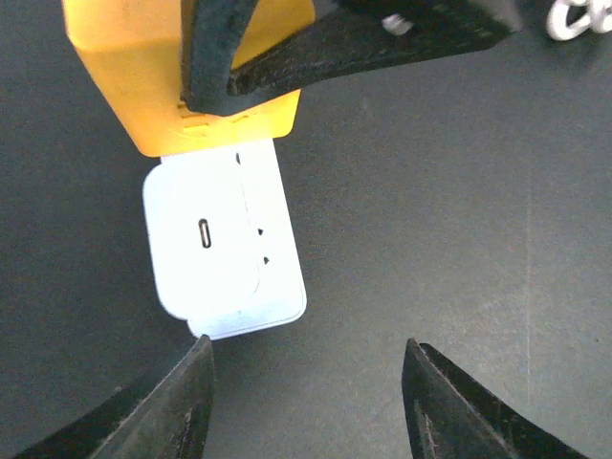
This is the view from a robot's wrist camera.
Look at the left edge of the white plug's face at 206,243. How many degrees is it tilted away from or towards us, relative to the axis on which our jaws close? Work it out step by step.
Normal (right, down, forward): [0.16, -0.14, -0.98]
Line between the fingertips: [1.00, 0.00, -0.02]
Result: Towards by 10°.

